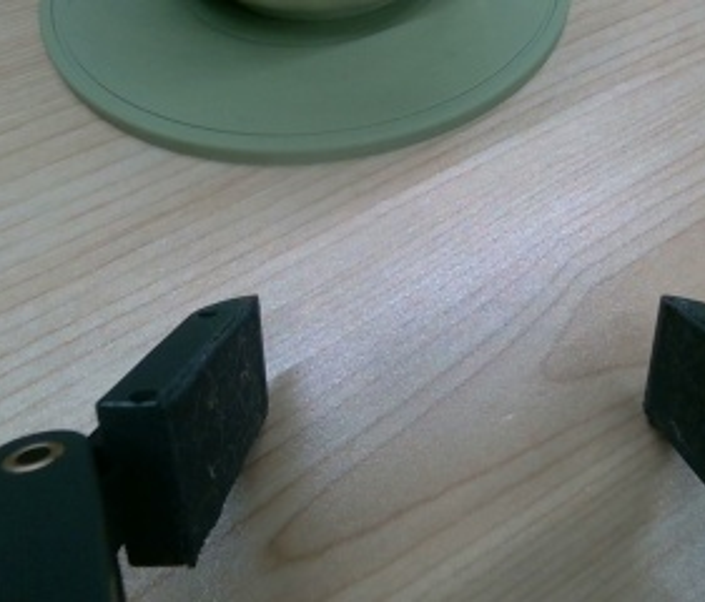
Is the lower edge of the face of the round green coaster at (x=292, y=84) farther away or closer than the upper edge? Closer
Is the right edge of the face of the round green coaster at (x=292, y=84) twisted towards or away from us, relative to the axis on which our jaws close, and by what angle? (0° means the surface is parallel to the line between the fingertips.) 0°
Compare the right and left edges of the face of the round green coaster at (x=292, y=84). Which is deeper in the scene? The left edge
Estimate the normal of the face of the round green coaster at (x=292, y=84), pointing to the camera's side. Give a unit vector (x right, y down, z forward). x=-0.08, y=-0.47, z=-0.88
